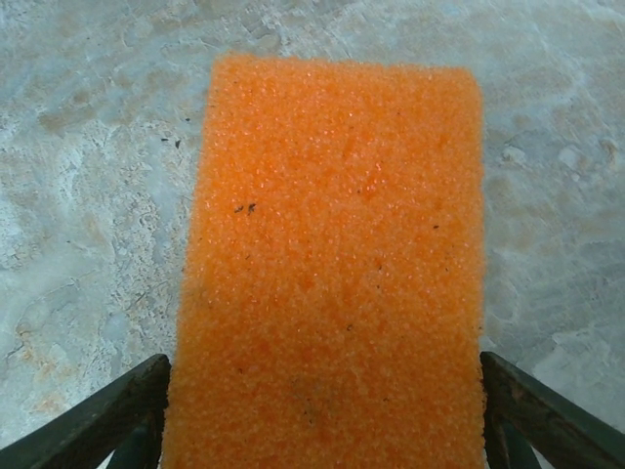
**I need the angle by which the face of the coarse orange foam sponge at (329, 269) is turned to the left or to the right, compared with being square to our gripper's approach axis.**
1° right.

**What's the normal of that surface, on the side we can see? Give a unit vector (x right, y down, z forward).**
(-0.02, -0.20, -0.98)

